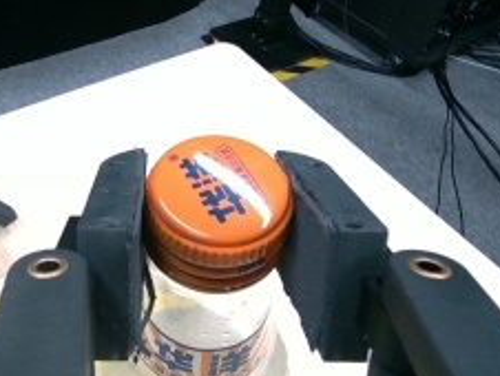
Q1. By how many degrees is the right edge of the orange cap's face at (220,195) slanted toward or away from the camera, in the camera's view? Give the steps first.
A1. Normal (right, down, forward): (0.12, -0.67, -0.74)
Result: 6 degrees away

